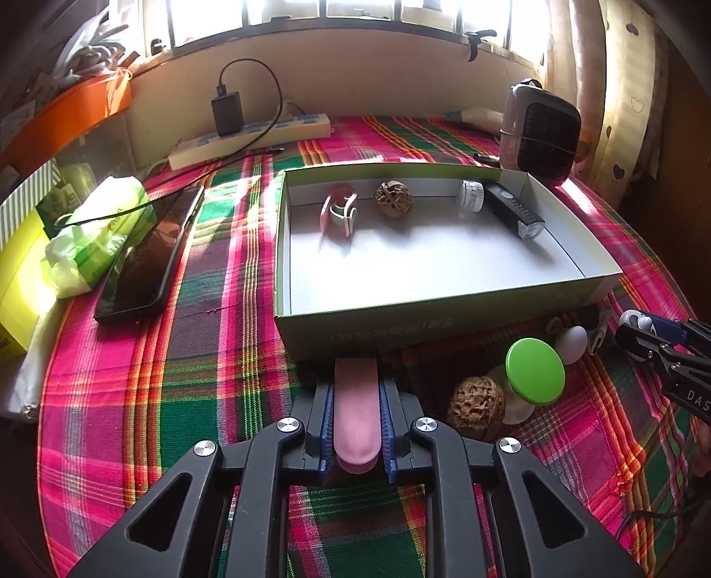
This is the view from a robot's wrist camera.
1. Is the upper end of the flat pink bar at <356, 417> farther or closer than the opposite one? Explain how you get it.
Ends: upper <355, 358>; lower <358, 475>
Axis, lower to upper (right, down, forward): [-0.02, -0.66, 0.75]
Result: farther
